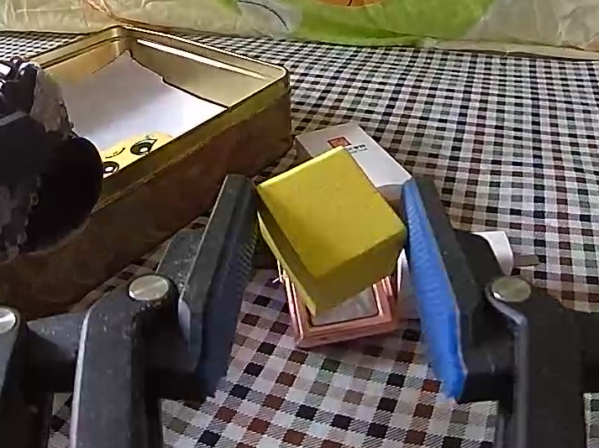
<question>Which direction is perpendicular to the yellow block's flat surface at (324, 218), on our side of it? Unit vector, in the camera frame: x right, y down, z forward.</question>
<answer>x=-0.03, y=-0.37, z=-0.93</answer>
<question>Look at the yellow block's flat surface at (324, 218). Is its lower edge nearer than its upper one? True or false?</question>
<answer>true</answer>
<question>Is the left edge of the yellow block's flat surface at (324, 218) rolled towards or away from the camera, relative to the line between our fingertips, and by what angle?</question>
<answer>1 deg towards the camera</answer>
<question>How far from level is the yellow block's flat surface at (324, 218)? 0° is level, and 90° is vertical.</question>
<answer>28 deg</answer>
